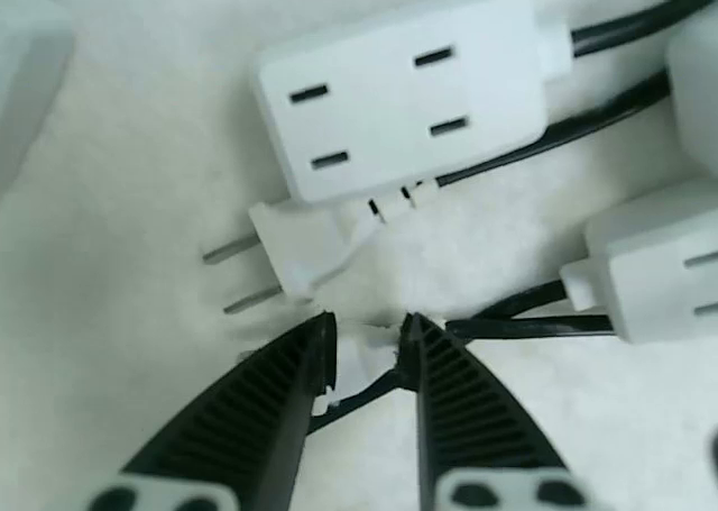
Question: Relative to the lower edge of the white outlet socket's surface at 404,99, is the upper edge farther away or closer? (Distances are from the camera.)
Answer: Closer.

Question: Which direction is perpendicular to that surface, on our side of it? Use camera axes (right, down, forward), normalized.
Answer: x=-0.02, y=0.49, z=-0.87

